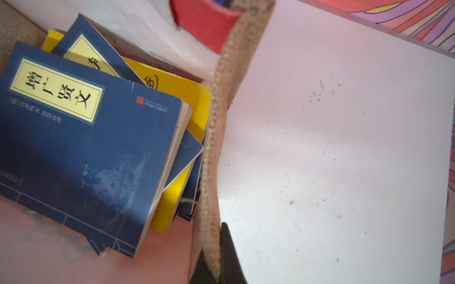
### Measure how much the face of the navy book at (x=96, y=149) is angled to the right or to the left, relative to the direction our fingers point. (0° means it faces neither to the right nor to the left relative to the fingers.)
to the left by 5 degrees

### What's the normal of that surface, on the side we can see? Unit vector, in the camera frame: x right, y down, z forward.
(-0.03, -0.01, -1.00)

